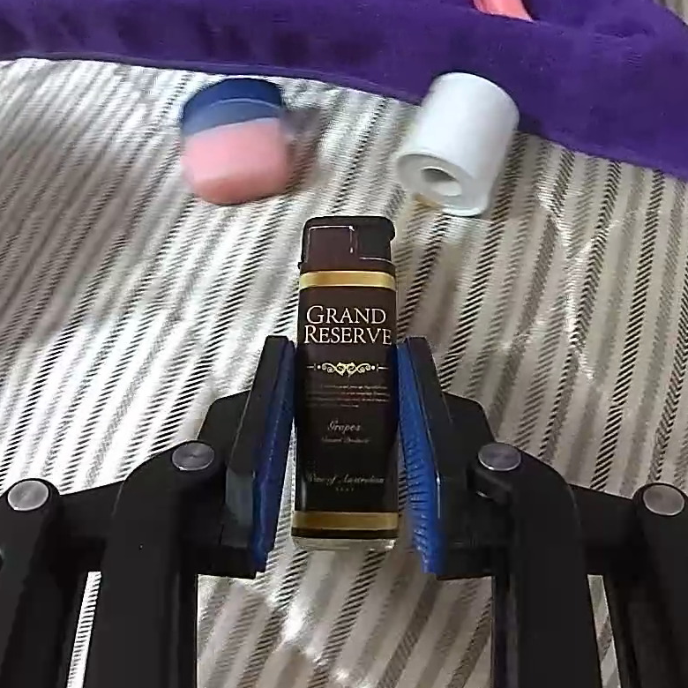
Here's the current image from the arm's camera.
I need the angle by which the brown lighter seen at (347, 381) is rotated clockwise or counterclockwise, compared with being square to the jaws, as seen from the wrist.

0 degrees.

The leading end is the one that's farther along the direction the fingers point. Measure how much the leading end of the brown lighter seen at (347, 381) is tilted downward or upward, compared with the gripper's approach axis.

47 degrees up.

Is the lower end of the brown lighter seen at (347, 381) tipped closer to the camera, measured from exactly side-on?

Yep.

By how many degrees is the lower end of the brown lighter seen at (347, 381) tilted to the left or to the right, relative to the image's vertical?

0 degrees.

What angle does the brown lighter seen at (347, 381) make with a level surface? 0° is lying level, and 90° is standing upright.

1 degree.

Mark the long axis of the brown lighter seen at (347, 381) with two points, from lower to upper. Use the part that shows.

(348, 544) and (346, 216)

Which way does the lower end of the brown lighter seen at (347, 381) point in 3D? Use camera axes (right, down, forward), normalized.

(0.00, 0.97, -0.25)

